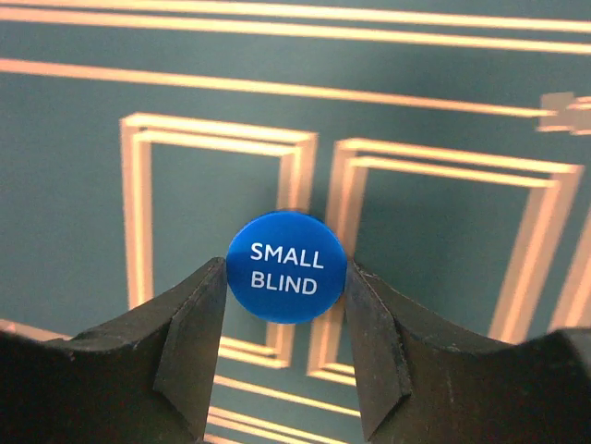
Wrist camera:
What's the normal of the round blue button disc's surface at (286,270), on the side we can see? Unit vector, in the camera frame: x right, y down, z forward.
x=-0.10, y=0.20, z=-0.98
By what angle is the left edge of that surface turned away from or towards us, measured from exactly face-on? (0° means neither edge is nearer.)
Away from us by 7 deg.
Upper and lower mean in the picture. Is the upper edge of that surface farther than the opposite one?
No.
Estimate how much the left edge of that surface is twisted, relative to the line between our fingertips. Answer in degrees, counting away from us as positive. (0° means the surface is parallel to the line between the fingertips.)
6
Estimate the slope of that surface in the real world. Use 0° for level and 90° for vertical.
8 deg.
